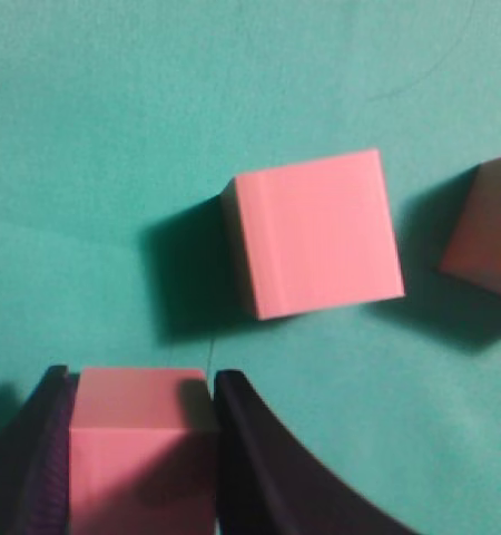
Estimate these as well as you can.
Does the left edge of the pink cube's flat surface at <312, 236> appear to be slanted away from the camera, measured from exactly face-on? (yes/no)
no
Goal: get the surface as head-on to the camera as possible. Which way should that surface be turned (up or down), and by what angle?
turn it down by 3°
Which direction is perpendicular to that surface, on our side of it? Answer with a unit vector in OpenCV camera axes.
x=0.14, y=0.00, z=-0.99
